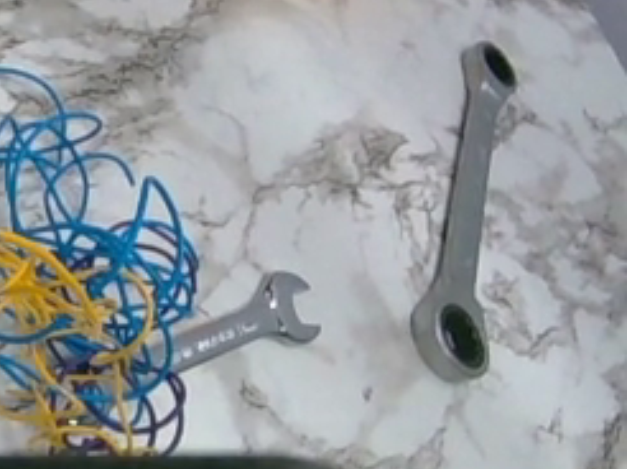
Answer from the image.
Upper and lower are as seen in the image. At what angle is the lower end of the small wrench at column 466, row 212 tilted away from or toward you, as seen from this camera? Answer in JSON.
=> {"direction": "toward", "degrees": 50}
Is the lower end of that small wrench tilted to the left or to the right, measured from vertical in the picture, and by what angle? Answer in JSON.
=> {"direction": "left", "degrees": 9}
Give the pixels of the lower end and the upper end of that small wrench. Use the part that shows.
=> column 439, row 378 and column 493, row 44
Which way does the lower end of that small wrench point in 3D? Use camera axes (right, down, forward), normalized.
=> (-0.19, 0.66, -0.72)
